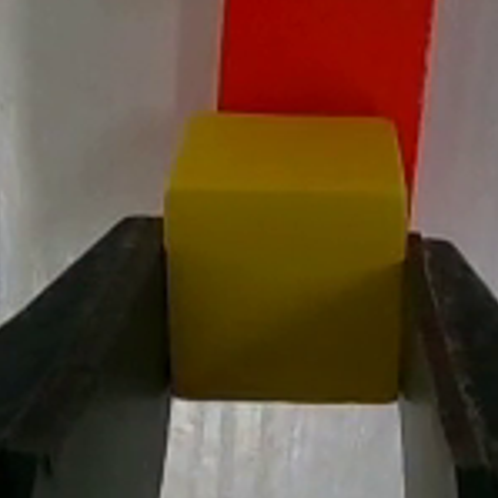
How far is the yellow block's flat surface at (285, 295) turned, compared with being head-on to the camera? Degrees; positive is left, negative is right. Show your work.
Normal (right, down, forward): [-0.03, 0.35, -0.94]
Result: 0
